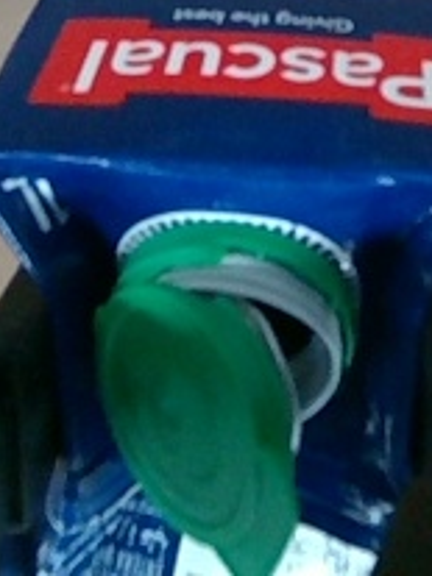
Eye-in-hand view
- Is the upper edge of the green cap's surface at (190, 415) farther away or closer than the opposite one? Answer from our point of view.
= Closer.
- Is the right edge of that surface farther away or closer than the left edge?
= Closer.
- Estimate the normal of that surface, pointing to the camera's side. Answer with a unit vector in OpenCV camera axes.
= (-0.55, 0.39, -0.74)
